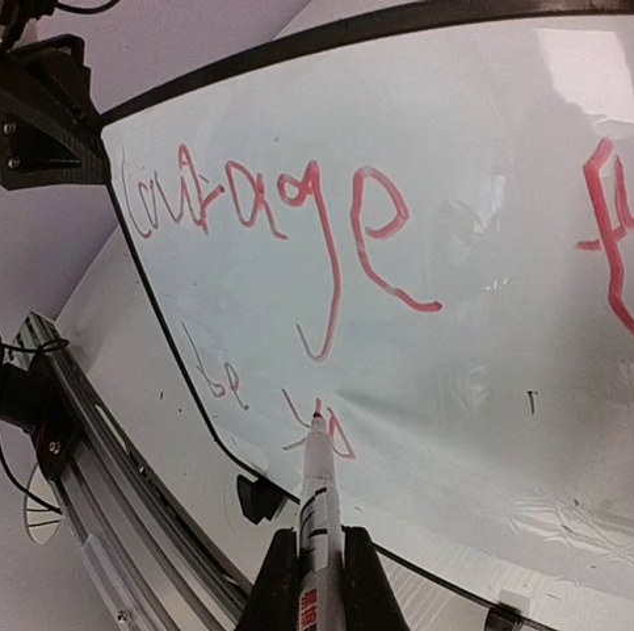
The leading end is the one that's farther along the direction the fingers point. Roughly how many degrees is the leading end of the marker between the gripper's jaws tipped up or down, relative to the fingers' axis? 8 degrees down
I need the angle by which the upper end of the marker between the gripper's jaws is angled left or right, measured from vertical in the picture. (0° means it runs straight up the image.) 0 degrees
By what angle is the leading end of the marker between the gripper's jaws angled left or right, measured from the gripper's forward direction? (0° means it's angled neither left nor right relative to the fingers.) 0 degrees
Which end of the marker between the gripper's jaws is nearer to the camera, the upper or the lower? lower
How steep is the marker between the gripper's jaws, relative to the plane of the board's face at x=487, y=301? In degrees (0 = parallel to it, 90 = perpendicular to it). 46 degrees
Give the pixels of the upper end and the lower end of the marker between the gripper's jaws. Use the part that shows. x=320, y=413 and x=321, y=630
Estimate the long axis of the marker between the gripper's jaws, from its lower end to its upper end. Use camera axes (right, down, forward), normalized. [0.01, -0.31, 0.95]
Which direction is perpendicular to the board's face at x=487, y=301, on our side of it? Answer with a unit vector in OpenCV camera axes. [-0.63, 0.52, -0.58]
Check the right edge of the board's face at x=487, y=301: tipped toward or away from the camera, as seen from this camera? toward
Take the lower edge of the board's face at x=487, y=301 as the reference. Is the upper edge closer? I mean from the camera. yep
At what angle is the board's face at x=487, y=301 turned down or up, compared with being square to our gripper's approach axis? 15 degrees down
